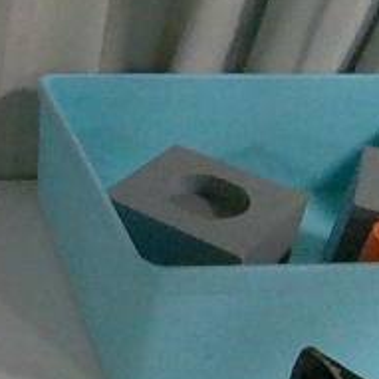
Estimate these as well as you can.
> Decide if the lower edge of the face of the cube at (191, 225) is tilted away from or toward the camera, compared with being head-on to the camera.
Toward.
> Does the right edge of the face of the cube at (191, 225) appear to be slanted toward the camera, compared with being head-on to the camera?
No.
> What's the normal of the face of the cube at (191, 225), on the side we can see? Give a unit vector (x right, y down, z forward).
(0.22, -0.83, -0.52)
